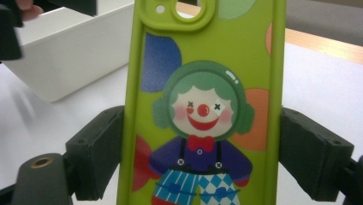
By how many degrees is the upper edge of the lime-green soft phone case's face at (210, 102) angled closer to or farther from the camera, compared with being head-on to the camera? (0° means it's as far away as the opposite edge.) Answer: Farther by 2°.
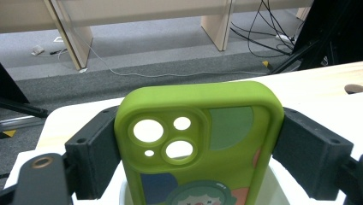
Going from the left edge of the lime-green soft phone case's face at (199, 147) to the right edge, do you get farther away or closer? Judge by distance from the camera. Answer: Farther away.
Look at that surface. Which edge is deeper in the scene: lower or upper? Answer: Lower.
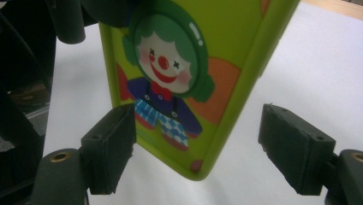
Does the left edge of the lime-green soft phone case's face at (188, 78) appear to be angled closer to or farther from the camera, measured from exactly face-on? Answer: Farther.
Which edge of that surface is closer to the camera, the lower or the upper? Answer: Upper.
